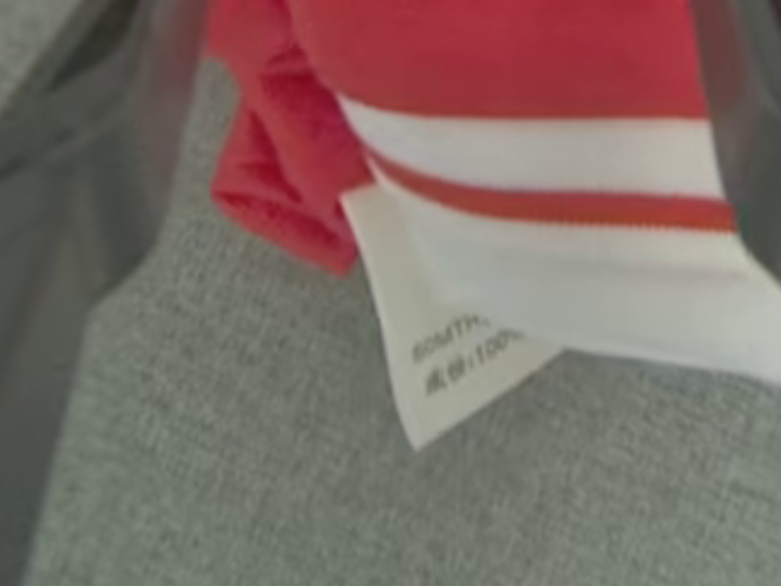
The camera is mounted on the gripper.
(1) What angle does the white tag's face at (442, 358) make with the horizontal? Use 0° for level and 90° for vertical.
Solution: 30 deg.
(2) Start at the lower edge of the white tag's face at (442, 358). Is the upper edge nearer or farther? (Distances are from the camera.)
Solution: Nearer.
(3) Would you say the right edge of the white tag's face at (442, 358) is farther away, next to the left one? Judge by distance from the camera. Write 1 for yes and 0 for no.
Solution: 1
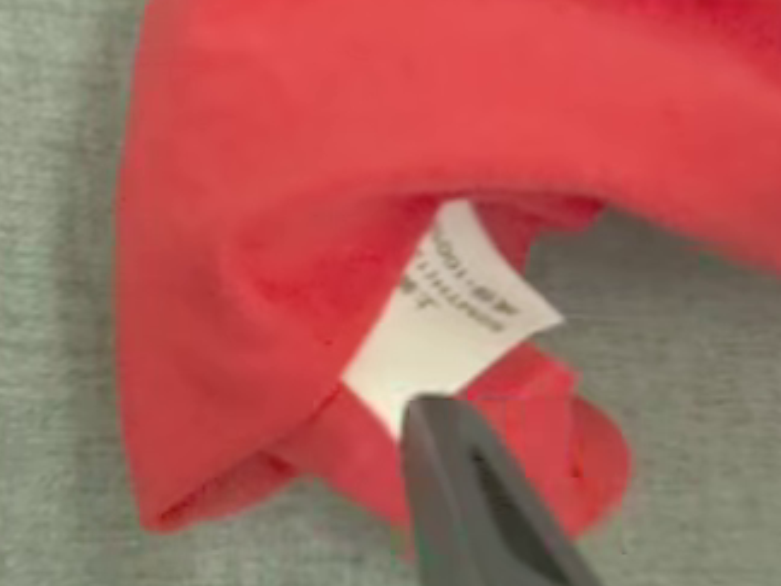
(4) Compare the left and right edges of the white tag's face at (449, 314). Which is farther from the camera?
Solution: Right.
